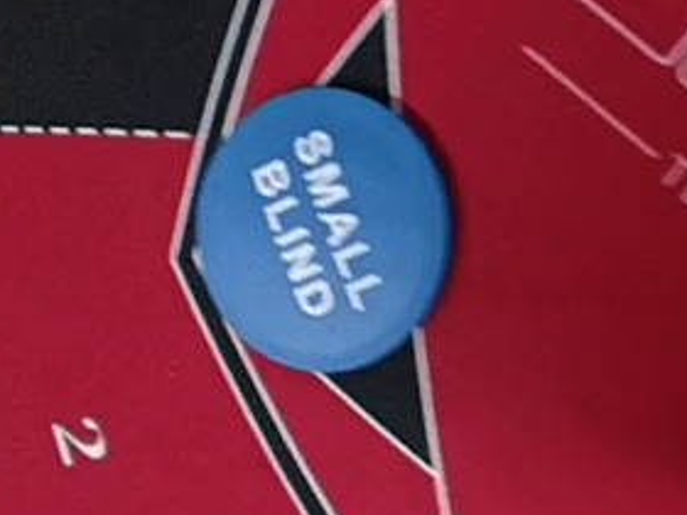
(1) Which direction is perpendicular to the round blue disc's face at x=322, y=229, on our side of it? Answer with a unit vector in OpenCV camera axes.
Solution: x=-0.37, y=0.06, z=-0.93
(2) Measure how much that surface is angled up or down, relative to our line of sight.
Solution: 2° down
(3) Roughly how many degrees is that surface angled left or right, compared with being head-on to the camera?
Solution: 23° left
